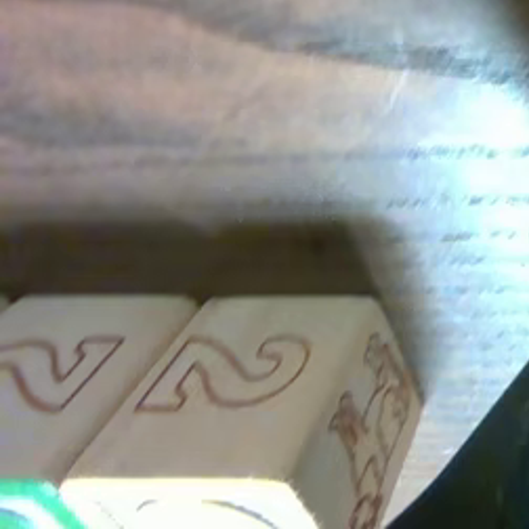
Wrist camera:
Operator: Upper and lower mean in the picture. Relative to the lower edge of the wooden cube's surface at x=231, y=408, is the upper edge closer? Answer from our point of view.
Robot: No.
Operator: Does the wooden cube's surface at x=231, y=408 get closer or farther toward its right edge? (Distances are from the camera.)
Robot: Closer.
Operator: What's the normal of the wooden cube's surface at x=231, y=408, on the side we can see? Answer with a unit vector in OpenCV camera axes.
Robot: (-0.34, -0.74, -0.58)
